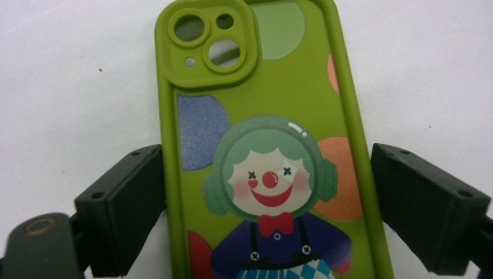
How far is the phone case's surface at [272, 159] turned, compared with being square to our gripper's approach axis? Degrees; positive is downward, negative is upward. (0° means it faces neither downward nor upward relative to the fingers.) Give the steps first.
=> Normal (right, down, forward): [-0.02, -0.16, -0.99]
Fingers: [0.00, -0.30, 0.95]
Result: -27
